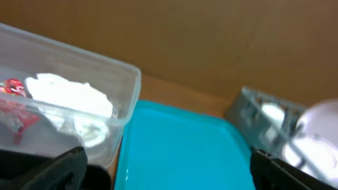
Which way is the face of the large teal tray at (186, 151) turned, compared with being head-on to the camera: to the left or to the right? To the right
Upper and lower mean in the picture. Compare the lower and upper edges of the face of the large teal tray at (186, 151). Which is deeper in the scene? The upper edge
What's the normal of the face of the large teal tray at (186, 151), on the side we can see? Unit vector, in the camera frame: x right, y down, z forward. x=0.35, y=-0.82, z=-0.45
